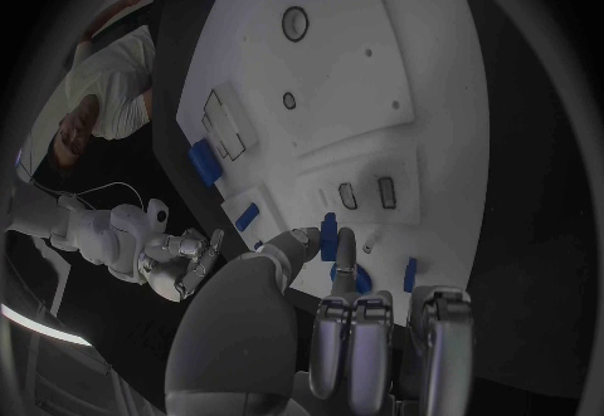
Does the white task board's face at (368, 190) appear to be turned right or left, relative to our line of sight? Left
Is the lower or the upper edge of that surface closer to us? Upper
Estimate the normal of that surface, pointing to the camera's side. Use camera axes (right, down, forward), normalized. [-0.53, 0.58, -0.62]
